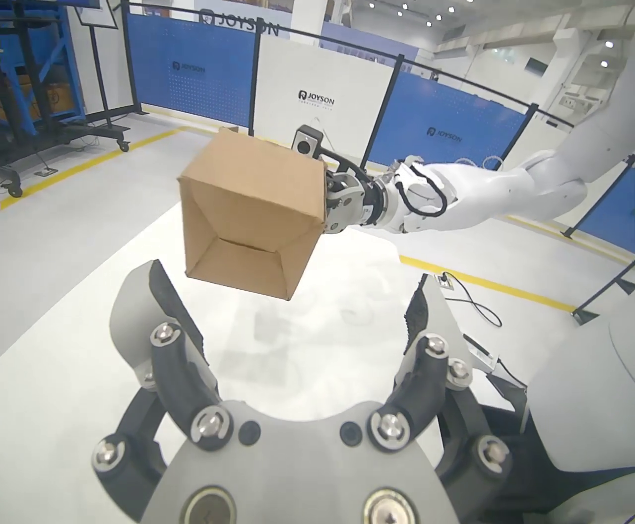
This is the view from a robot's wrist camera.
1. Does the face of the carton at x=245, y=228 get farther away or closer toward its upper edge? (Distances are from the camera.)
Closer.
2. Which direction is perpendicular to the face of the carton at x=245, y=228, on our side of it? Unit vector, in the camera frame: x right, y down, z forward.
x=-0.01, y=0.71, z=-0.70
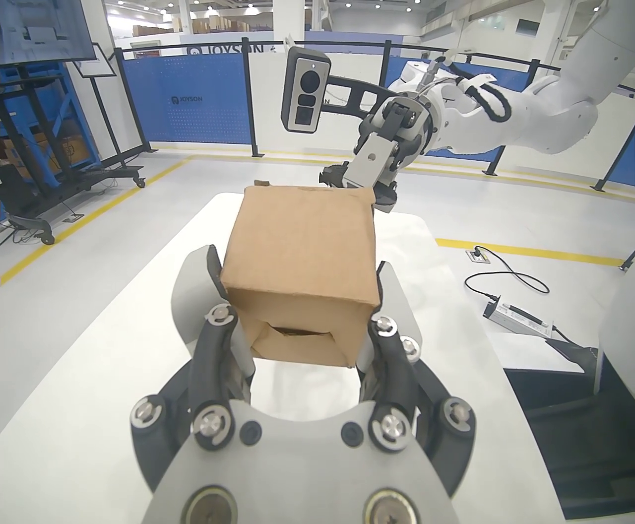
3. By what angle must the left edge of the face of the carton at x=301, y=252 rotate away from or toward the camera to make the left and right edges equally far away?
Turn it away from the camera by 2°.
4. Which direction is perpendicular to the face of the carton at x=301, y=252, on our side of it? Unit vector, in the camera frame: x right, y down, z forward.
x=0.08, y=-0.66, z=-0.75
